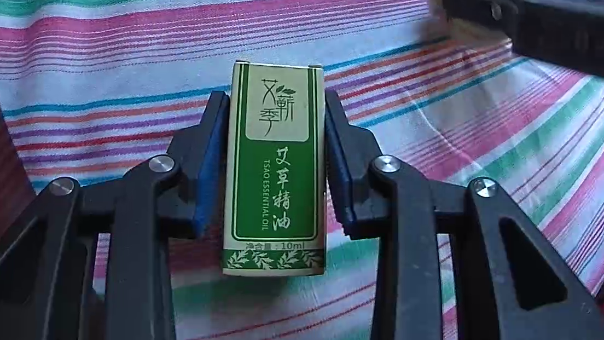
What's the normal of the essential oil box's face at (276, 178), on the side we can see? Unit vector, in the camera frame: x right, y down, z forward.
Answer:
x=0.17, y=-0.11, z=-0.98
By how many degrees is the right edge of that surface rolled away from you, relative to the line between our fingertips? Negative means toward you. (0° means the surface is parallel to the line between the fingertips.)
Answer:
4
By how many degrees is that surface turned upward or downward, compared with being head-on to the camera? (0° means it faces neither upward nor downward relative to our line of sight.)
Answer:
5° up
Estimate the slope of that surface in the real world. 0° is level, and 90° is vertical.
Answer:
8°
